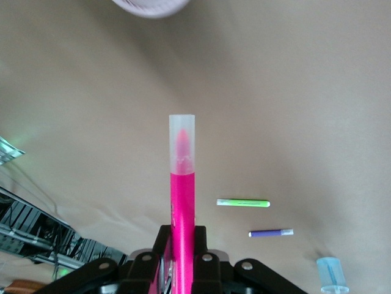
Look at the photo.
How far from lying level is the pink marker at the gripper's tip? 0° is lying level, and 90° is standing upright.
43 degrees
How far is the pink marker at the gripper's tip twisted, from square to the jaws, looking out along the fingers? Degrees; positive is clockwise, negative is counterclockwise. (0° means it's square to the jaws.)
0
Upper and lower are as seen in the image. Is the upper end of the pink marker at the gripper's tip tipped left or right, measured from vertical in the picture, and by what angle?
1 degree left
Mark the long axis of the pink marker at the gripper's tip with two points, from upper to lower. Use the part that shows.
[180, 114] and [184, 293]
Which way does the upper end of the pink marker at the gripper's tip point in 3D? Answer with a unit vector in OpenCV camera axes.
[-0.01, -1.00, -0.07]
